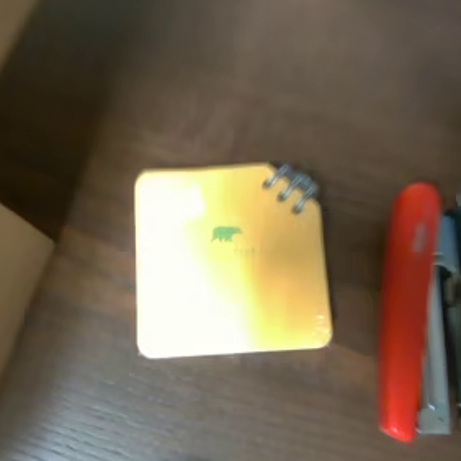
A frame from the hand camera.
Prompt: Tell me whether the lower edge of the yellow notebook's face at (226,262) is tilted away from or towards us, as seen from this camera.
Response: Towards us.

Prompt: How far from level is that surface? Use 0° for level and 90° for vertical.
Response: 2 degrees.

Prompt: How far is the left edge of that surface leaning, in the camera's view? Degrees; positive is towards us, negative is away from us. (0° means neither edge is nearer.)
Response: -2

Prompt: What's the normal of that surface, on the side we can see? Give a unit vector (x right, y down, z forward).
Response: x=-0.03, y=-0.22, z=-0.98

